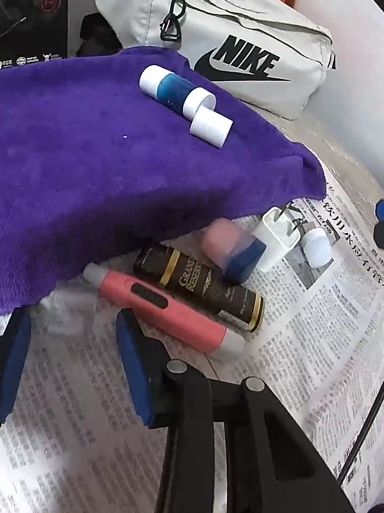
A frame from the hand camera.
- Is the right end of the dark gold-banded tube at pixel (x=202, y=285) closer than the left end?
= Nope
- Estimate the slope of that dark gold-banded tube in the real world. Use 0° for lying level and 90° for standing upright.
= 0°
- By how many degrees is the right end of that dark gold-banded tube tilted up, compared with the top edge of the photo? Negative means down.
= -27
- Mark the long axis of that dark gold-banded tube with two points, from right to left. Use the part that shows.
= (x=265, y=318) and (x=138, y=253)
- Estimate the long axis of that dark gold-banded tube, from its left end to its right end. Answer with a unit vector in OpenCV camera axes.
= [0.89, 0.43, 0.16]
